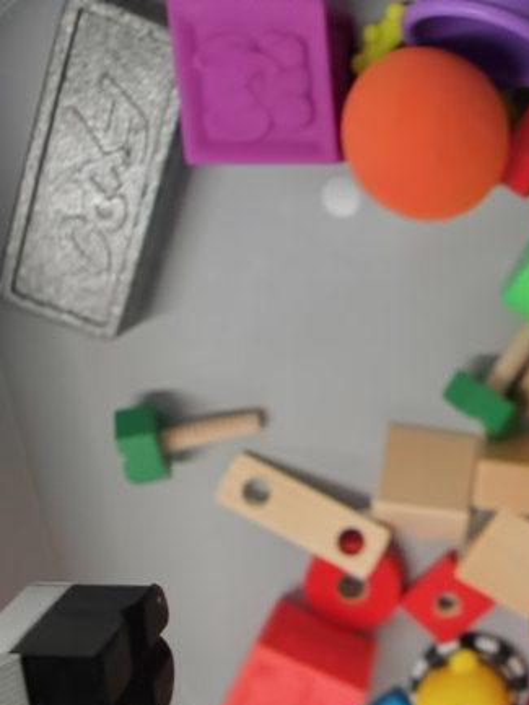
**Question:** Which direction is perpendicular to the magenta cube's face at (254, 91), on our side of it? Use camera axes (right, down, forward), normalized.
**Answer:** x=-0.25, y=0.24, z=-0.94

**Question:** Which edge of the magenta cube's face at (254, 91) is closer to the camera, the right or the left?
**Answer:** right

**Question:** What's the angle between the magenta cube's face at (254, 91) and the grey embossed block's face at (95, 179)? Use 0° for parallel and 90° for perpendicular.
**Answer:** 4 degrees

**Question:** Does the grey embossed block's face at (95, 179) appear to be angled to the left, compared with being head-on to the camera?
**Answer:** yes

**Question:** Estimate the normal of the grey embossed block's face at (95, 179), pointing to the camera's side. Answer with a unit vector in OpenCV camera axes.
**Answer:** x=-0.30, y=0.28, z=-0.91

